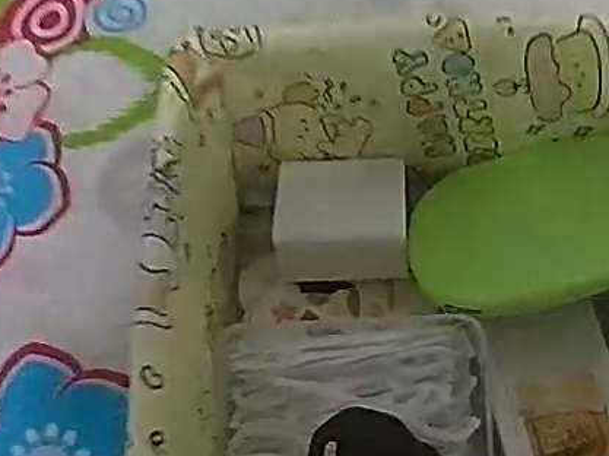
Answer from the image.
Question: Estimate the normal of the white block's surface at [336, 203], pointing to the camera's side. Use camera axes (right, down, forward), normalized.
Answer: x=-0.07, y=-0.54, z=-0.84

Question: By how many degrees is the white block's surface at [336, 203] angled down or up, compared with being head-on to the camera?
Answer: Up by 34 deg.

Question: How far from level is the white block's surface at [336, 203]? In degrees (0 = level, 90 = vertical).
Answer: 4 deg.

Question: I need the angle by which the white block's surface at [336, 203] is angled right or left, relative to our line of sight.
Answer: Left by 3 deg.

